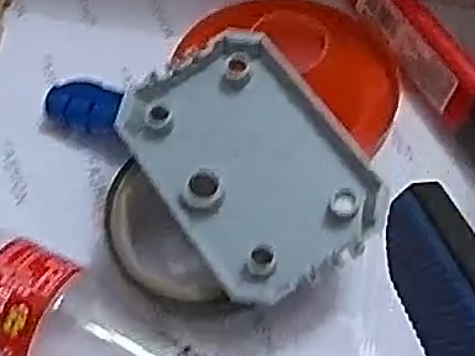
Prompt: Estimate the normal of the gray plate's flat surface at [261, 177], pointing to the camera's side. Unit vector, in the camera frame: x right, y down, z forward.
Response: (-0.05, -0.40, -0.92)

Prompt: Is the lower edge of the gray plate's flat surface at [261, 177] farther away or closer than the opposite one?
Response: closer

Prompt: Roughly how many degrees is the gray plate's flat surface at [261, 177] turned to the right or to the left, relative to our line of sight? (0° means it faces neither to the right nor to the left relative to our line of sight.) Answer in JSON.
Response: {"direction": "left", "degrees": 1}

